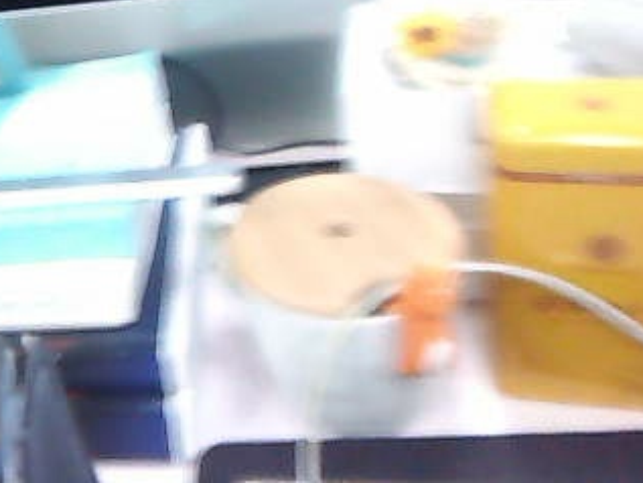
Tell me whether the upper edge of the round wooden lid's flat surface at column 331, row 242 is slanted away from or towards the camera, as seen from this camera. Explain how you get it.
Normal (right, down, forward): [-0.07, -0.79, -0.62]
Result: Away from the camera.
